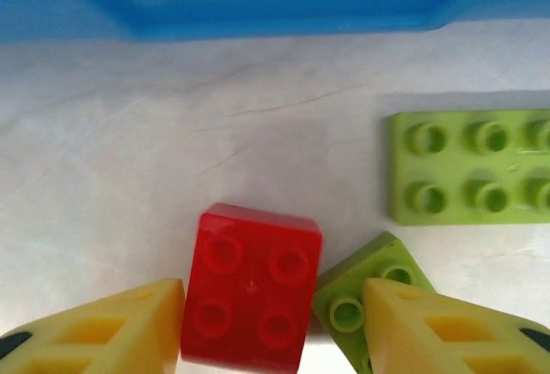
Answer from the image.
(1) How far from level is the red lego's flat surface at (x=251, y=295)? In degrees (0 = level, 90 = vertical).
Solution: 3 degrees.
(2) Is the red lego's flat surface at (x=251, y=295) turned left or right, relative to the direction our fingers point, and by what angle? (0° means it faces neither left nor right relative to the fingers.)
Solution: 0 degrees.
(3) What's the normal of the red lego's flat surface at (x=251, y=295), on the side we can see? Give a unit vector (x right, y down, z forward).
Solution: x=0.02, y=0.04, z=-1.00
